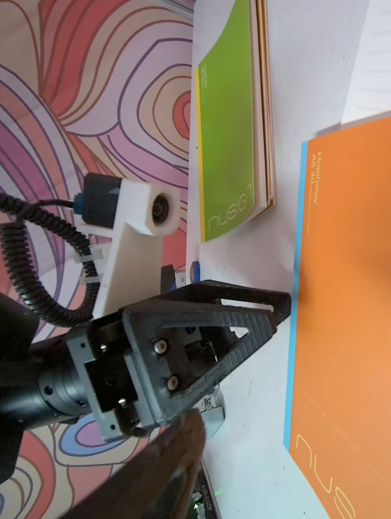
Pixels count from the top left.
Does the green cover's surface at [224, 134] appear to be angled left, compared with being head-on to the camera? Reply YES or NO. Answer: YES
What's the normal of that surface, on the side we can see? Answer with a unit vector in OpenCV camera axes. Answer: [-0.96, -0.01, -0.28]
